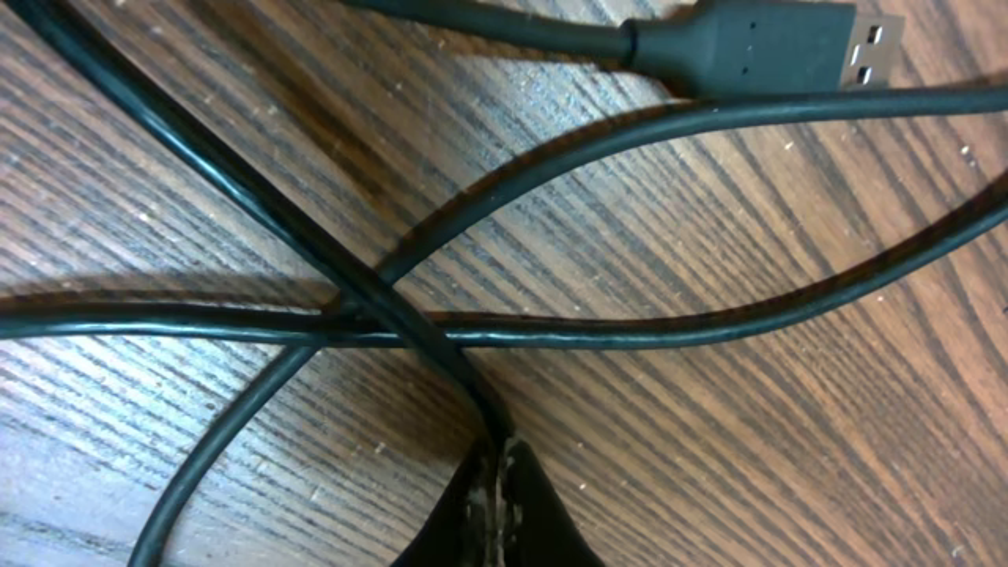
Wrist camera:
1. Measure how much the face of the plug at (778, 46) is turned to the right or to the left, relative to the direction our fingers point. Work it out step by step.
Normal (right, down, forward): (0.22, 0.35, -0.91)
Fingers: (0.01, -0.44, 0.90)
Result: 13° to the right
